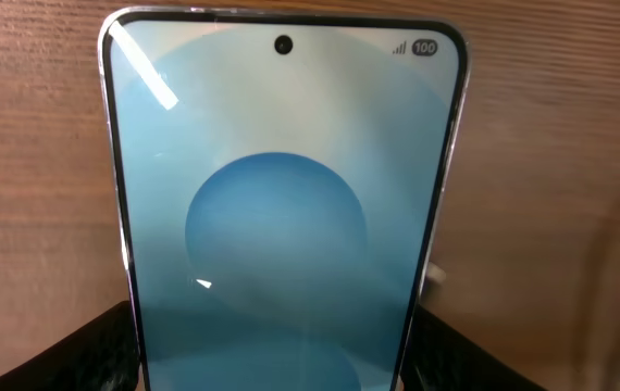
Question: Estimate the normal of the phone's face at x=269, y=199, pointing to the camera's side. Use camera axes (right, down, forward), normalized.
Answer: x=0.08, y=0.34, z=-0.94

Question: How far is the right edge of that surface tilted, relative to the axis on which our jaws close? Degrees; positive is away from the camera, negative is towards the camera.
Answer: -1

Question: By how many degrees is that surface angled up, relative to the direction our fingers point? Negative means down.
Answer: 6

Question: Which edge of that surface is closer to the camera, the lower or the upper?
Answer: upper

